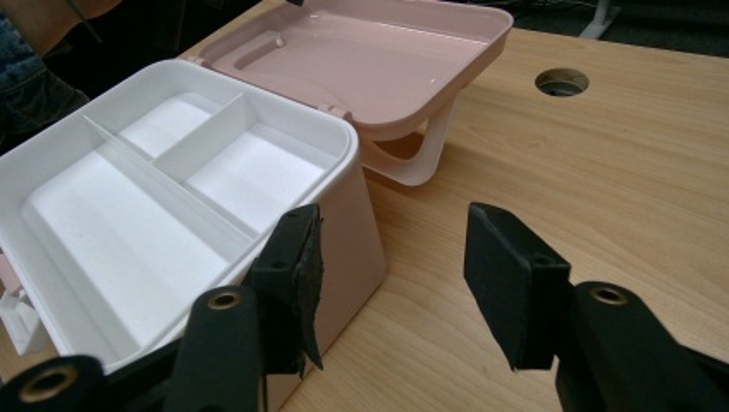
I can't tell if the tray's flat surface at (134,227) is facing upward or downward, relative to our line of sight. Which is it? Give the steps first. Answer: Normal (right, down, forward): [-0.20, -0.60, -0.78]
Result: up
